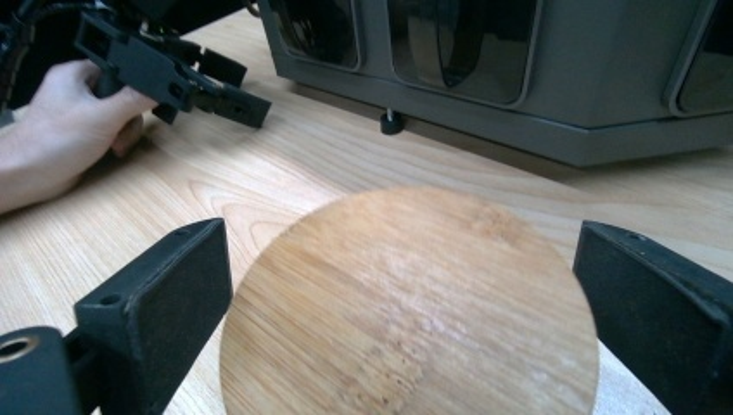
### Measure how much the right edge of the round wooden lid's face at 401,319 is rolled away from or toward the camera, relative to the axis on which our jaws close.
Toward the camera by 10 degrees

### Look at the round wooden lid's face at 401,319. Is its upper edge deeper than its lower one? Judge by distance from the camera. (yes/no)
Yes

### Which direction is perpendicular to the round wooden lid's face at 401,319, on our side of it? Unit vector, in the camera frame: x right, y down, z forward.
(-0.16, -0.66, -0.73)

